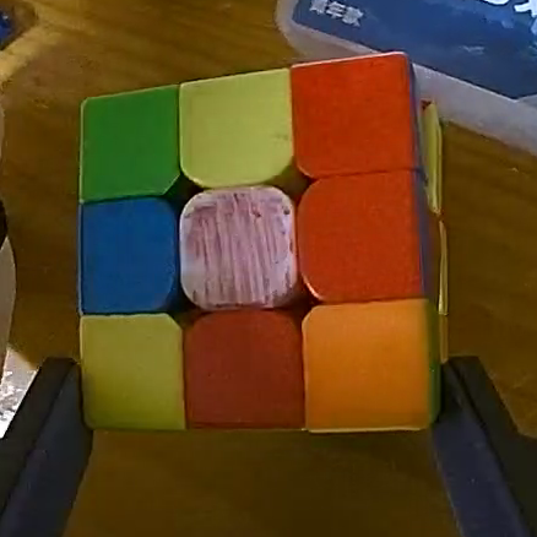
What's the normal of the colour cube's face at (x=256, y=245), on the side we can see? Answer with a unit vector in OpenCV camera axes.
(-0.29, -0.06, -0.96)

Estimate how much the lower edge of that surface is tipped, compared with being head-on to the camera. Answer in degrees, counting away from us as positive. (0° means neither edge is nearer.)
-5

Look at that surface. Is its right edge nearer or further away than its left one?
nearer

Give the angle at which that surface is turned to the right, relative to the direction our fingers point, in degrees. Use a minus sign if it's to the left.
-19

